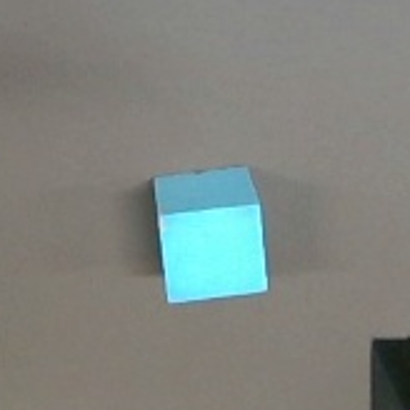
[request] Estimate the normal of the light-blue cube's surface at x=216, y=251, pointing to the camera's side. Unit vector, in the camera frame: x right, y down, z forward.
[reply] x=0.01, y=0.38, z=-0.92
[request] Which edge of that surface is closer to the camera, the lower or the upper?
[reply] Upper.
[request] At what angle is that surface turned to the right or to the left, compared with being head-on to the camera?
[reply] 1° right.
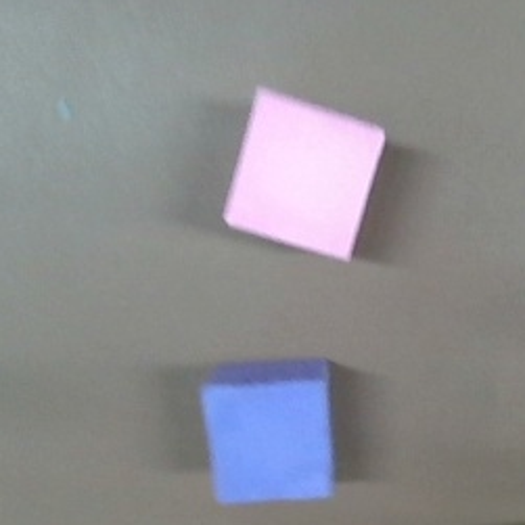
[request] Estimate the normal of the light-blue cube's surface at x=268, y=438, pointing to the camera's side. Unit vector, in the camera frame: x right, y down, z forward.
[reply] x=-0.07, y=0.10, z=-0.99
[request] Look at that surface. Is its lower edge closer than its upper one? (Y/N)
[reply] N
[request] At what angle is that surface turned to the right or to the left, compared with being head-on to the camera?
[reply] 3° left.
